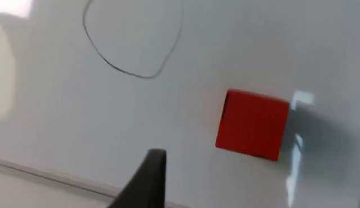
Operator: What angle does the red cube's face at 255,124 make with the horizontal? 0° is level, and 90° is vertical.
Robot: 1°
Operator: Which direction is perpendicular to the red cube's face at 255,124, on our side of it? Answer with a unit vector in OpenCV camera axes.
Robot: (-0.22, -0.05, -0.97)
